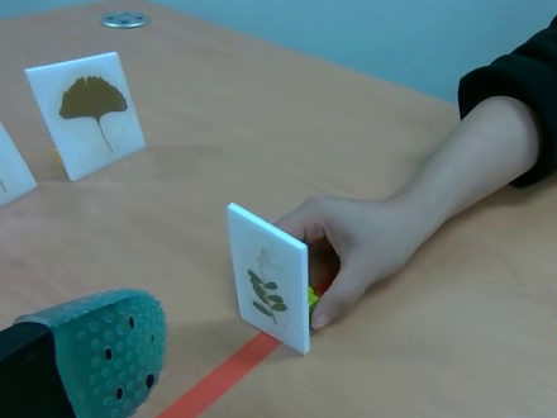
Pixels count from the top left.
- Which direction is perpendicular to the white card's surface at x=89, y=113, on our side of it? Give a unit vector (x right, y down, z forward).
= (0.75, 0.37, -0.55)
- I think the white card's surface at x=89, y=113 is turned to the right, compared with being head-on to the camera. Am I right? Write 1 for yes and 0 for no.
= 1
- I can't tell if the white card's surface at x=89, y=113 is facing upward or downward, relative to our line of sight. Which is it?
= downward
